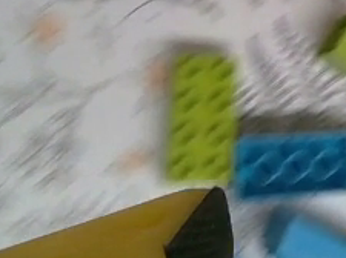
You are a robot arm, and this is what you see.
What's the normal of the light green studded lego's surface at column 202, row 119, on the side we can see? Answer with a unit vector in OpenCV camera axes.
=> (0.14, 0.00, -0.99)
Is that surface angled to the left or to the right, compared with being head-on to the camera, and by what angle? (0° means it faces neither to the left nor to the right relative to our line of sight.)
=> to the right by 11 degrees
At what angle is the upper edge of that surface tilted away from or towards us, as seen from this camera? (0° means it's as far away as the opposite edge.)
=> away from us by 1 degree
